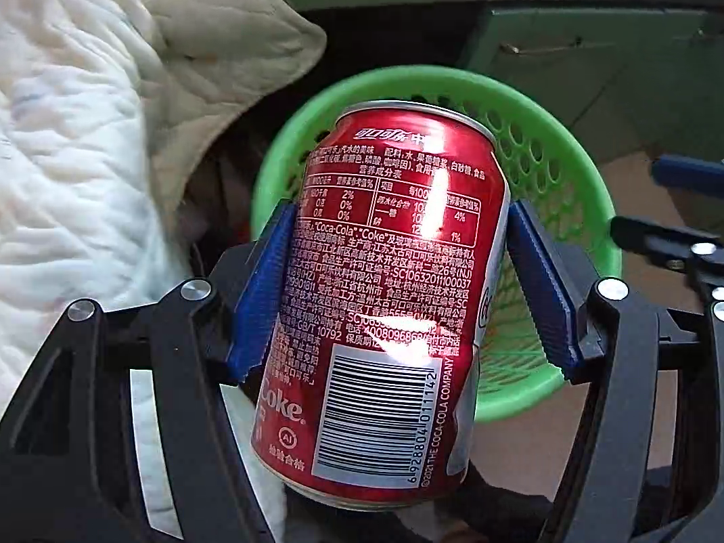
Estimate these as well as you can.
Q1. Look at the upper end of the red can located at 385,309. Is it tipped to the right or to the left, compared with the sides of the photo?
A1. right

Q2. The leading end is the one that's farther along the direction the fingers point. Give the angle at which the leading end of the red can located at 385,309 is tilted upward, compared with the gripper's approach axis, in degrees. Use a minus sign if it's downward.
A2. 45

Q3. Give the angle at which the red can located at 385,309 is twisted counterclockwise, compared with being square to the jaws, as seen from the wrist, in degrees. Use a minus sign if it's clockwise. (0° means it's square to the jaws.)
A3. -17

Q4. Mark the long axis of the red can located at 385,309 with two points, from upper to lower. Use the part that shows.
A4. 429,105 and 337,506

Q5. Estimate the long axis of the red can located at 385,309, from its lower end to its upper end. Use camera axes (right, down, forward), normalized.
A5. (0.23, -0.97, 0.08)

